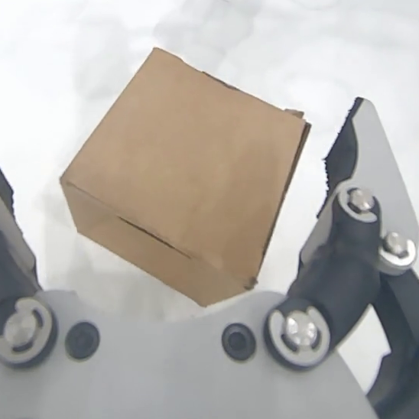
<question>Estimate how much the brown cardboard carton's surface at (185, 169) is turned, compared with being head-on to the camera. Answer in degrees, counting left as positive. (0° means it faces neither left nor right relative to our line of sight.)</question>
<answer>-6</answer>
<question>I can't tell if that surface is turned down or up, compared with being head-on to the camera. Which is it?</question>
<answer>Up</answer>
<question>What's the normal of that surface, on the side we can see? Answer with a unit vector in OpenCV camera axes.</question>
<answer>x=0.16, y=-0.24, z=-0.96</answer>
